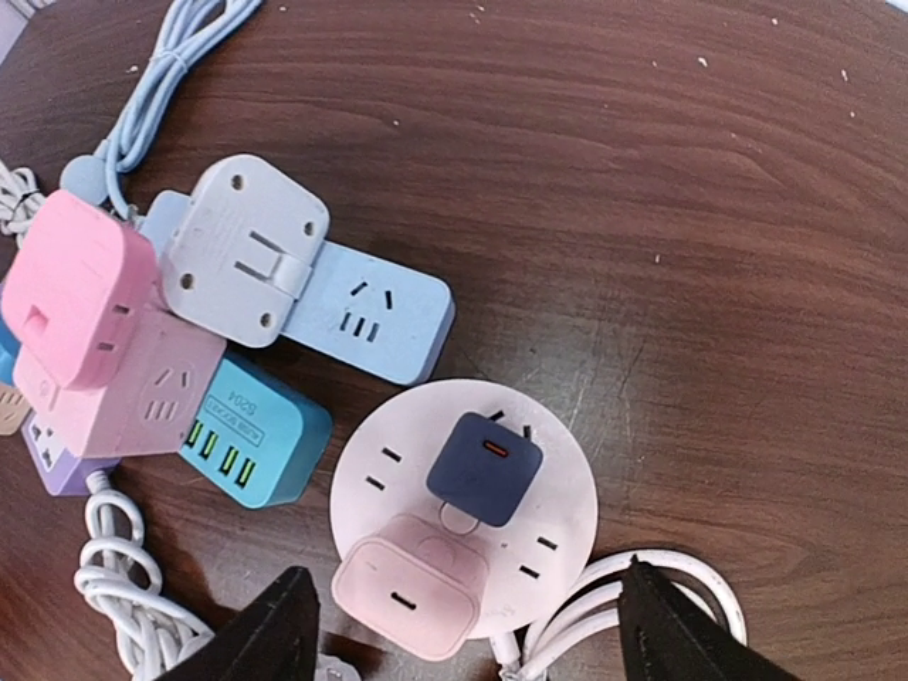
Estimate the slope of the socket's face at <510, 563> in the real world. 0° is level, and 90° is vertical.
1°
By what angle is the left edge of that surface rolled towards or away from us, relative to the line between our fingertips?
5° away
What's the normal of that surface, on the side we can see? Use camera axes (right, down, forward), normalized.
(-0.12, -0.18, -0.98)
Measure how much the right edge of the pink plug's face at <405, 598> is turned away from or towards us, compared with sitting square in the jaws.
5° towards
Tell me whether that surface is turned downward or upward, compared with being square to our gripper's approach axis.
Up
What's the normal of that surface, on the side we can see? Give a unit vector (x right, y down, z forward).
(-0.12, -0.22, -0.97)
